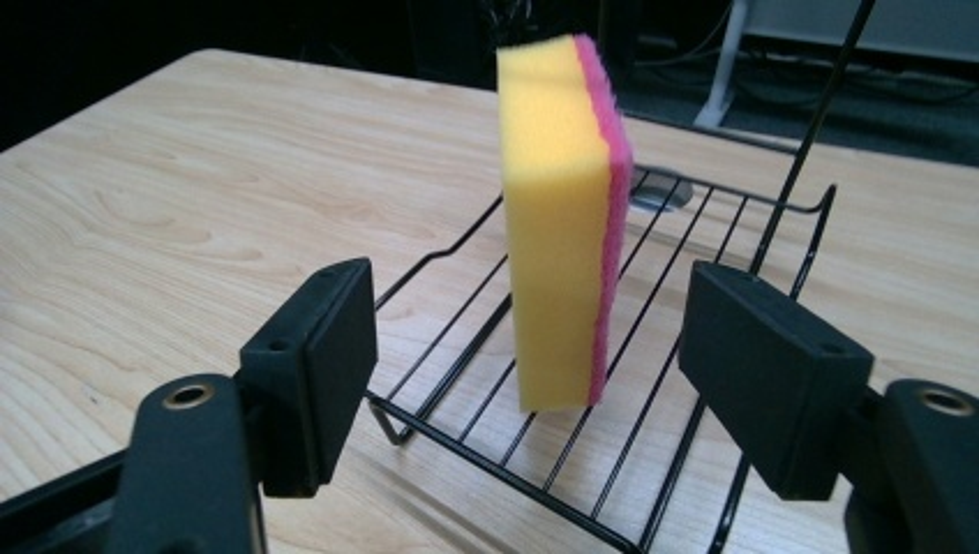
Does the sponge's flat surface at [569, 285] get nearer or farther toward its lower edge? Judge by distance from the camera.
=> farther
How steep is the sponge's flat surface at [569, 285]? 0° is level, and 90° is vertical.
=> 88 degrees
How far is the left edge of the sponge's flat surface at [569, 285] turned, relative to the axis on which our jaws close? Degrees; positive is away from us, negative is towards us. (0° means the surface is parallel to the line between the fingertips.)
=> 2
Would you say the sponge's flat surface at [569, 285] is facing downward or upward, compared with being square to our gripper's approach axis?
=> down
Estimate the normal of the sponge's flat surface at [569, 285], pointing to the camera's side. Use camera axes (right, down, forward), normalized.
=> x=-0.02, y=0.71, z=-0.70
